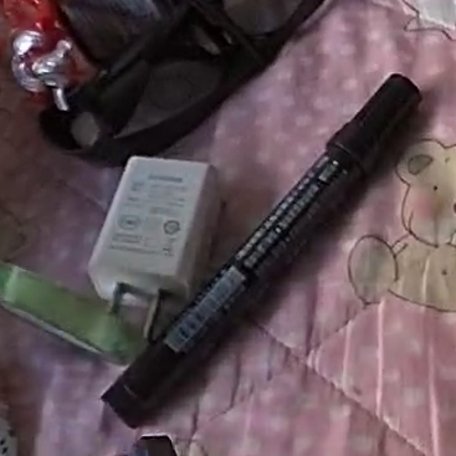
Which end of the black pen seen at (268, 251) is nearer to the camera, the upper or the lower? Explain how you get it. Ends: upper (413, 83); lower (115, 414)
Axis, lower to upper (right, down, forward): [0.67, -0.71, 0.21]
Result: The lower end
